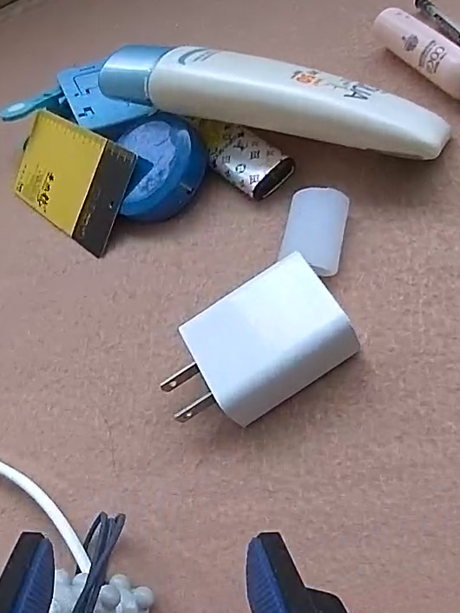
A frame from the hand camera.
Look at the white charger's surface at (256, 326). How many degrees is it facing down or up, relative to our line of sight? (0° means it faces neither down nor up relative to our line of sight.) 24 degrees up
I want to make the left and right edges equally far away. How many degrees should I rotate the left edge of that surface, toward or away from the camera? turn it 18 degrees toward the camera
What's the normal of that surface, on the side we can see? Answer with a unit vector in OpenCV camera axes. x=-0.33, y=-0.42, z=-0.85
